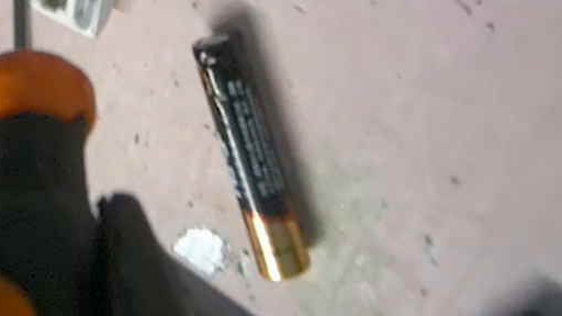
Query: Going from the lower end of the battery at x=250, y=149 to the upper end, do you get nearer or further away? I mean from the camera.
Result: nearer
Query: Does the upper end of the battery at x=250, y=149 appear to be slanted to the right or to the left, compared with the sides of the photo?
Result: left
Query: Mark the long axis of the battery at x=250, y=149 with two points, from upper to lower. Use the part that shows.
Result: x=214, y=34 and x=290, y=278
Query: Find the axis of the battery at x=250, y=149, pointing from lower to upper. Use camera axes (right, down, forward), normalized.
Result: (-0.26, -0.90, -0.34)
